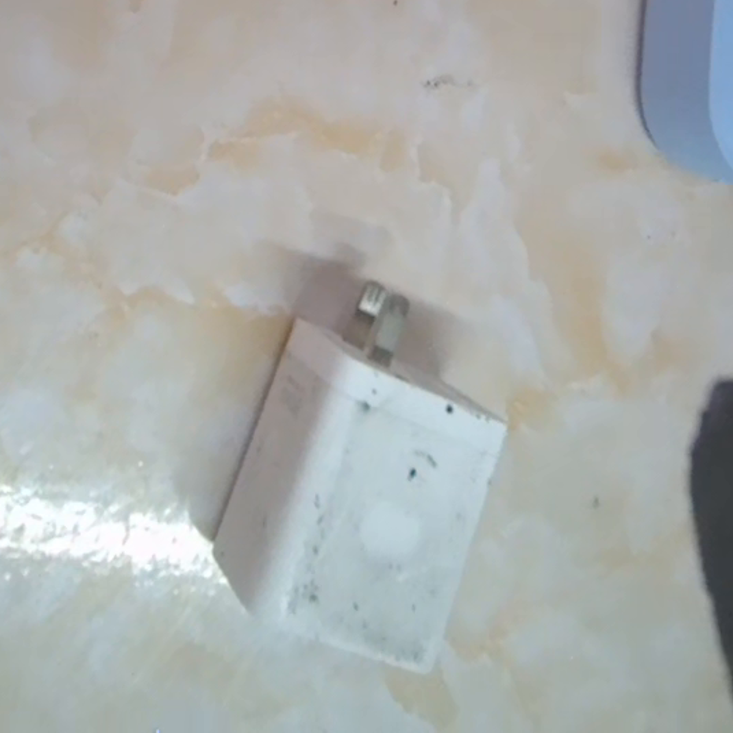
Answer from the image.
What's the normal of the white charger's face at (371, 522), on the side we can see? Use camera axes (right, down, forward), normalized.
[0.48, 0.31, -0.82]
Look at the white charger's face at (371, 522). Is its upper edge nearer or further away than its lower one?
nearer
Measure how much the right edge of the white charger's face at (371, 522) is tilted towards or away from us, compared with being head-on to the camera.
away by 32 deg
